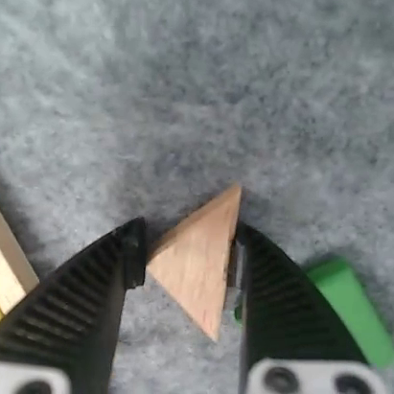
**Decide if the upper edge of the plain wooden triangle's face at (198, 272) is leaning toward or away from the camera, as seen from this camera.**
toward

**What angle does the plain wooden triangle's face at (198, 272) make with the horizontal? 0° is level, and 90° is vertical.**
5 degrees

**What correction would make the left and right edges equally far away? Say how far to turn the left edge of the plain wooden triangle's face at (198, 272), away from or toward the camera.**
0 degrees

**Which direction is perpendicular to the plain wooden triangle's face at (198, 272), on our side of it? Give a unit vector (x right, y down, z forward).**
x=-0.01, y=0.37, z=-0.93

